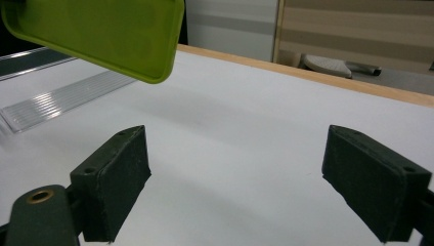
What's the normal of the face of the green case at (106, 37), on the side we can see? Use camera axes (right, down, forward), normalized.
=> (-0.19, 0.33, -0.92)
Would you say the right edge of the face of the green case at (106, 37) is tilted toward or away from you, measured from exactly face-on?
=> toward
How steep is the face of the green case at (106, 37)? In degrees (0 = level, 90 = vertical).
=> 74°
